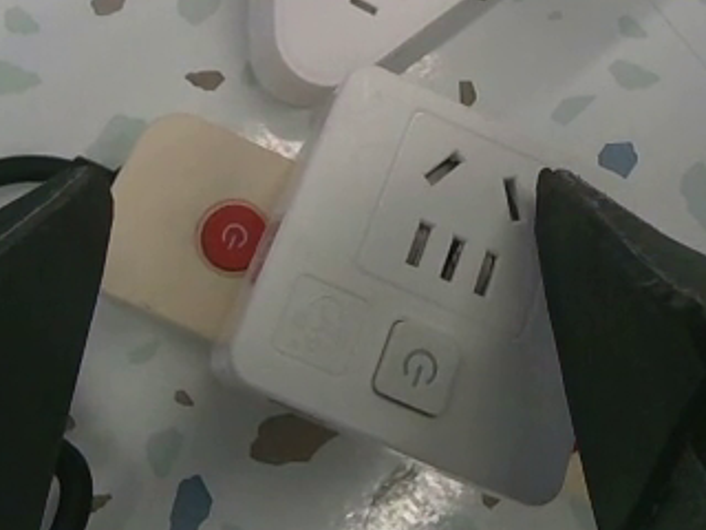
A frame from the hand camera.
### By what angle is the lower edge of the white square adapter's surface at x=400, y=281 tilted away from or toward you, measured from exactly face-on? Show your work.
Normal (right, down, forward): x=0.19, y=-0.11, z=-0.98
Result: toward by 5°

